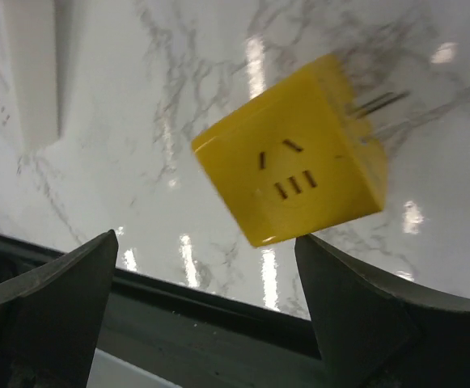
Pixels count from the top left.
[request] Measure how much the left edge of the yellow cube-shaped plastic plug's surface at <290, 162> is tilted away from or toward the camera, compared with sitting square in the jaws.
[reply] 27° away from the camera
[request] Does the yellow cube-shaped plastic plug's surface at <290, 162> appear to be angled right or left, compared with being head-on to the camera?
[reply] left
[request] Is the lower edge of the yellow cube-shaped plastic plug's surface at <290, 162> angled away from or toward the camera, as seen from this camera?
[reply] away from the camera
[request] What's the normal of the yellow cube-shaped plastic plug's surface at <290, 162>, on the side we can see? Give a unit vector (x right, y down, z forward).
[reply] (-0.39, 0.43, -0.81)
